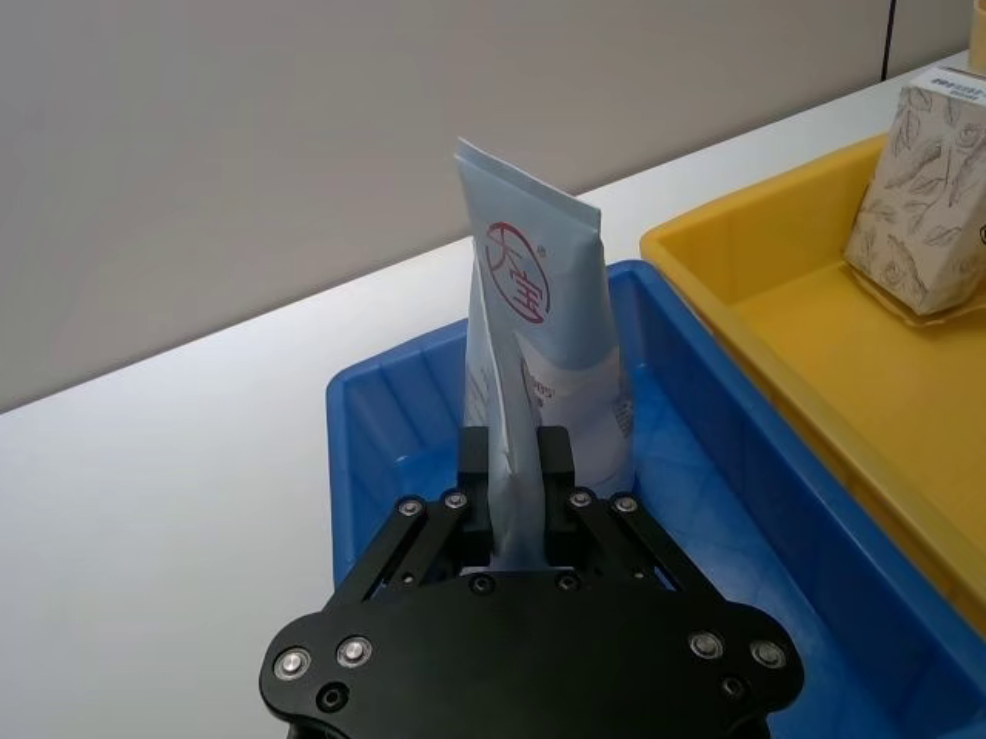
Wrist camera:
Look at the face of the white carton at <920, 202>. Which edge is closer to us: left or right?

The right edge

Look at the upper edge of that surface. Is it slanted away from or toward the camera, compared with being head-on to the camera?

Toward the camera

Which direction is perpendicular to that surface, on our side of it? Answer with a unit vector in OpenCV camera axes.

(-0.96, 0.23, -0.14)

